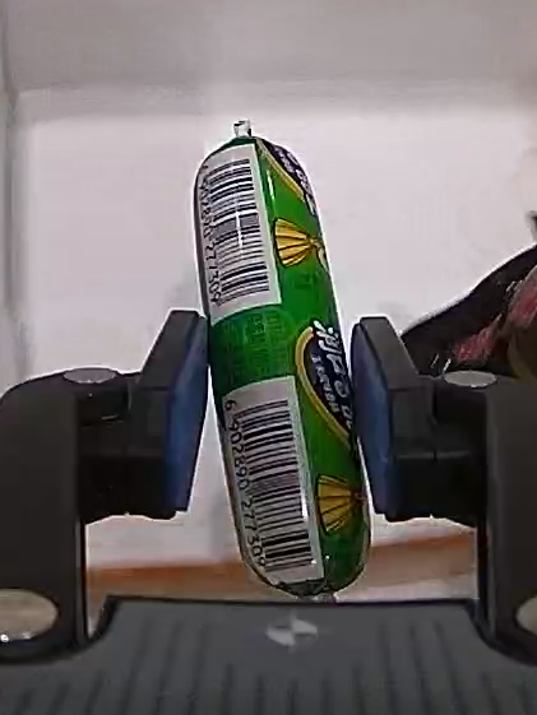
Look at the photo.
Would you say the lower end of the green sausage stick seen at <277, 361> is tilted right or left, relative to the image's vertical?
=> Right.
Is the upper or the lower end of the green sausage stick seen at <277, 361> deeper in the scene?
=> Upper.
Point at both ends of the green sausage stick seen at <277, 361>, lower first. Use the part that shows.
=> <317, 597> and <239, 124>
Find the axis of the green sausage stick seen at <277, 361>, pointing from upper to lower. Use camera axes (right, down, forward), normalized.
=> [0.15, 0.96, -0.21]
